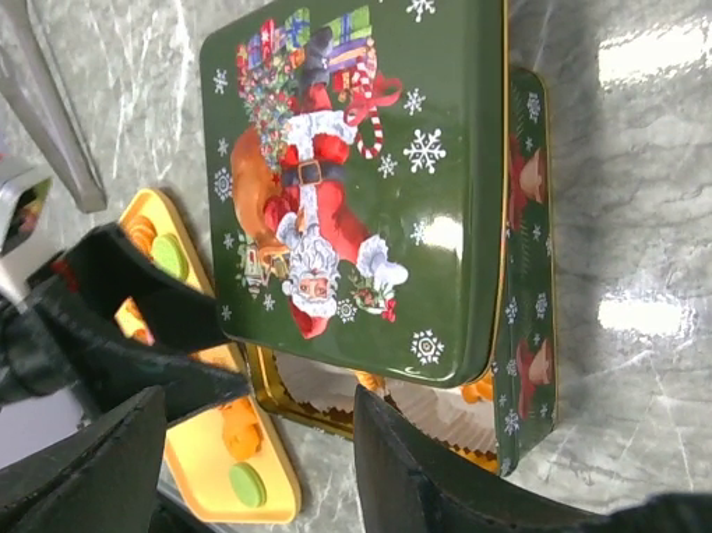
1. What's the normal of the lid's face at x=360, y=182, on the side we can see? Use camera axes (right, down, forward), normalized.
(-0.65, 0.10, -0.75)
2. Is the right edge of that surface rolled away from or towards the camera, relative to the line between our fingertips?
towards
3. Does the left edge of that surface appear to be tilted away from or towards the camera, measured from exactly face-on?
away
